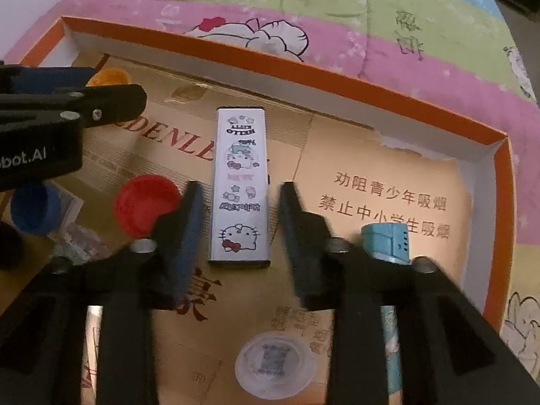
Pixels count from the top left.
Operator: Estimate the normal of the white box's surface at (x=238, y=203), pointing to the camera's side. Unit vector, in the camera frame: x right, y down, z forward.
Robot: x=0.04, y=-0.31, z=-0.95
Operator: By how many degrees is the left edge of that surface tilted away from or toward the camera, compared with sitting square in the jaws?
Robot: Away from the camera by 3 degrees.
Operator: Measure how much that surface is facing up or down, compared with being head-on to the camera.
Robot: Up by 18 degrees.
